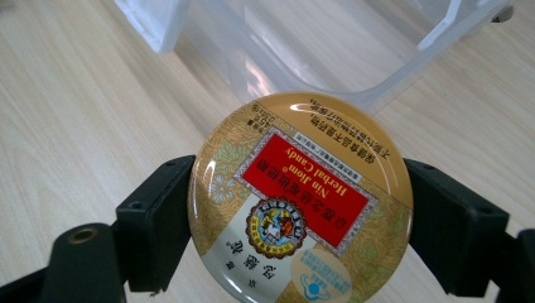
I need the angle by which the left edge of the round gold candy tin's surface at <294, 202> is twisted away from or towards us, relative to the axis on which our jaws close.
away by 3°
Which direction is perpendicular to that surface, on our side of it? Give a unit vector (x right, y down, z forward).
(-0.05, -0.19, -0.98)
